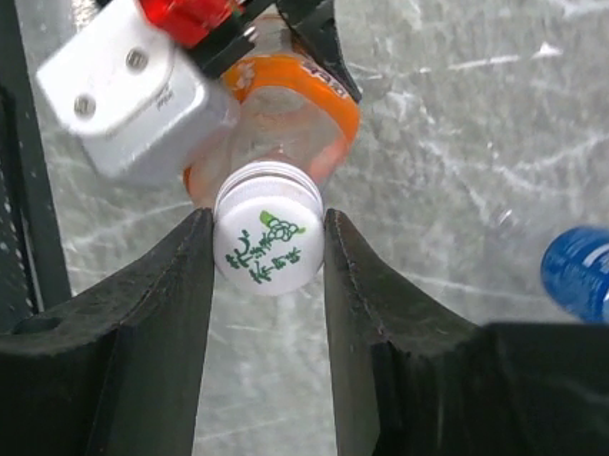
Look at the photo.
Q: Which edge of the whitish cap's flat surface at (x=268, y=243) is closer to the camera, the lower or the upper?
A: Upper.
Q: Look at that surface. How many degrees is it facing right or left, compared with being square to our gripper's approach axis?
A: Left by 2 degrees.
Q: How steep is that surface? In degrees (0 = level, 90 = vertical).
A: 16 degrees.
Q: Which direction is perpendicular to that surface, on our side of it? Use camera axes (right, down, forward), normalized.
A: [-0.02, 0.48, -0.87]
